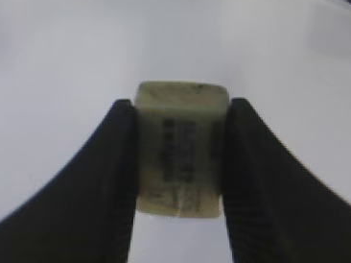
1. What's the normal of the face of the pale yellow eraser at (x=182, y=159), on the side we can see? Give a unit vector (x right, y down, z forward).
(-0.05, 0.59, -0.81)
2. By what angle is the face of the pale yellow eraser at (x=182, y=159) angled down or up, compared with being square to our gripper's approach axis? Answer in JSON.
{"direction": "up", "degrees": 2}
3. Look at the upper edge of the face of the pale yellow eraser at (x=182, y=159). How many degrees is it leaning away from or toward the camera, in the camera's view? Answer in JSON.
{"direction": "toward", "degrees": 39}
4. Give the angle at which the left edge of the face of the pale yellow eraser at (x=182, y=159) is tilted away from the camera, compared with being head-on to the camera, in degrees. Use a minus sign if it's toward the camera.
3
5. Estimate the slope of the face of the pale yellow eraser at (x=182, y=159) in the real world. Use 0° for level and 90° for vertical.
13°
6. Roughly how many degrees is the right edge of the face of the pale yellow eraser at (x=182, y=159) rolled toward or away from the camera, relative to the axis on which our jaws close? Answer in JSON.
{"direction": "toward", "degrees": 4}
